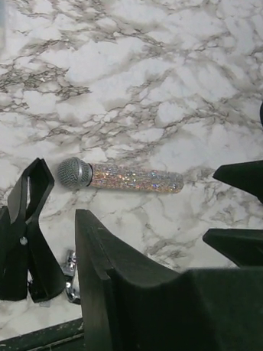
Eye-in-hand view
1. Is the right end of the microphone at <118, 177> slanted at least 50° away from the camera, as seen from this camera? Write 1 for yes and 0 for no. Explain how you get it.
Ends: right <183, 183>; left <57, 172>
Axis, left to right (right, down, forward): x=0.79, y=0.08, z=0.60
Result: 0
